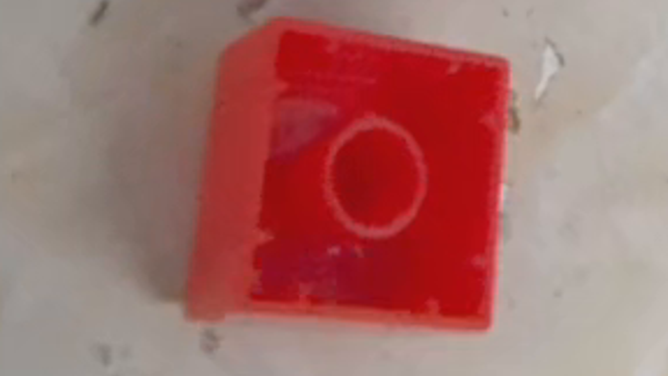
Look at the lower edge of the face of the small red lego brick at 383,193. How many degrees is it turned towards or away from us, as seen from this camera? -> 0 degrees
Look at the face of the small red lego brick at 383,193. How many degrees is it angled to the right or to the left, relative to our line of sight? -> 10 degrees to the right
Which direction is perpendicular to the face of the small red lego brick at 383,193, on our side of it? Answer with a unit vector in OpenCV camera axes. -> x=0.14, y=0.00, z=-0.99
